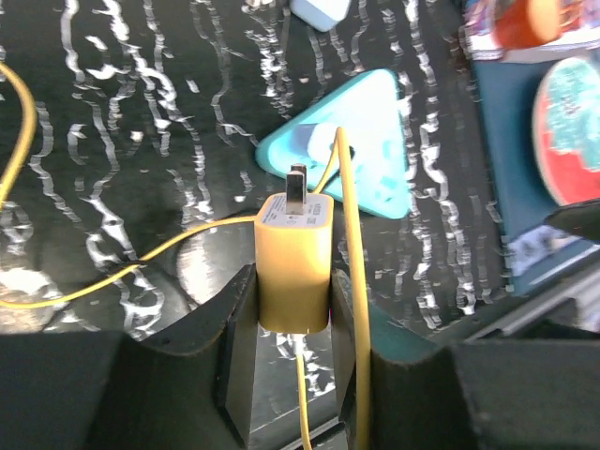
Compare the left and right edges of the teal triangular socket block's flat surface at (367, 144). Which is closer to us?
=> Left.
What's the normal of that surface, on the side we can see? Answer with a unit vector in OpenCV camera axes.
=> [0.41, 0.17, -0.90]
